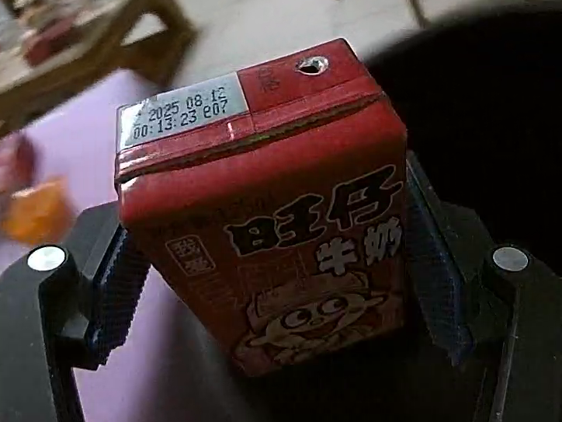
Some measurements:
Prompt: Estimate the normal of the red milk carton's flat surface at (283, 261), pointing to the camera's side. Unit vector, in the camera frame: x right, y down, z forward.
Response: (0.21, 0.73, -0.66)

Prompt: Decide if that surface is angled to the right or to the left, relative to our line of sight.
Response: Right

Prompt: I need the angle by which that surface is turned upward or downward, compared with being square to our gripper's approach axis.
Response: Down by 14°

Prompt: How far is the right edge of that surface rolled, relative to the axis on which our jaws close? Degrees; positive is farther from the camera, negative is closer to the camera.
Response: 11

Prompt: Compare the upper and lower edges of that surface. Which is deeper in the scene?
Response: Lower

